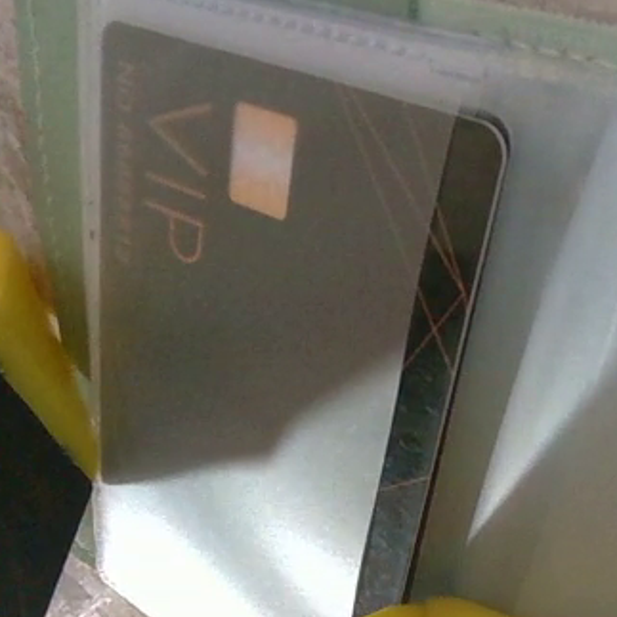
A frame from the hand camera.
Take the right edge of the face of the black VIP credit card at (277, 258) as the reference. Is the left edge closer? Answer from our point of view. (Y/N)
N
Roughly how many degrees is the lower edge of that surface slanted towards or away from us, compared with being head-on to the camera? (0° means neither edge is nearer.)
15 degrees away from us
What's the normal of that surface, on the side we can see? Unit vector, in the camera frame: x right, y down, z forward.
(-0.61, 0.25, -0.75)
